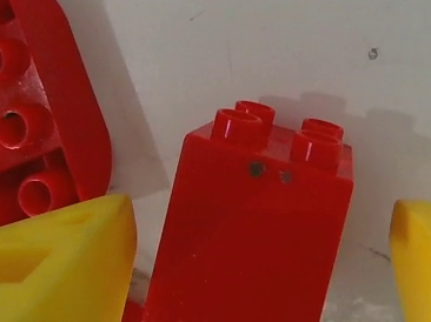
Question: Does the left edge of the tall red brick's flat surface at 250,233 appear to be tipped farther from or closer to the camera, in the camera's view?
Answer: Farther

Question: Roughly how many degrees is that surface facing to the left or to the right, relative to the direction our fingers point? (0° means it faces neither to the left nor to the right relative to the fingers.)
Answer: 8° left

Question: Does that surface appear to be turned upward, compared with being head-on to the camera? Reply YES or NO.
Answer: NO

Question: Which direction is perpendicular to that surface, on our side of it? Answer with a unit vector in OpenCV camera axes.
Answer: [-0.24, 0.33, -0.91]

